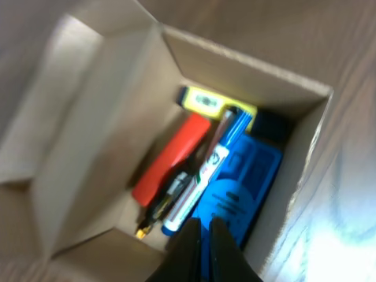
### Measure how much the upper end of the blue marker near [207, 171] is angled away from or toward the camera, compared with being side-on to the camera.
toward the camera by 6 degrees

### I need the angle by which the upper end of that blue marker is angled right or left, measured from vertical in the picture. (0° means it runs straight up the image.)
right by 34 degrees

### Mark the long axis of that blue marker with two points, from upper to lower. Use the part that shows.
[247, 112] and [164, 234]

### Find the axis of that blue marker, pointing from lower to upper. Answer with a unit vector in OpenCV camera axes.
[0.56, -0.83, -0.04]

